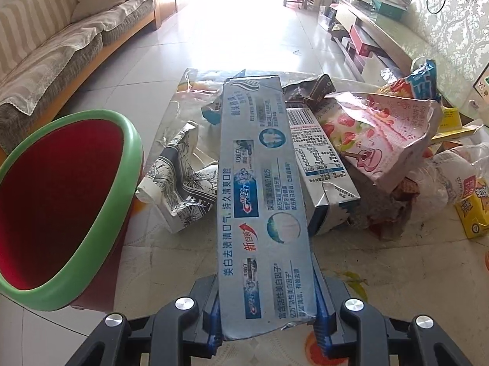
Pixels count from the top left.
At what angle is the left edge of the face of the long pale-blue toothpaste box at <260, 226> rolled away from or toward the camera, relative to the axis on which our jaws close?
Toward the camera by 5°
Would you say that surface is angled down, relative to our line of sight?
No
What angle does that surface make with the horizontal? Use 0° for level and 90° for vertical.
5°
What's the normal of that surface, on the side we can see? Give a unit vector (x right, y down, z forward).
x=0.00, y=-0.52, z=-0.86
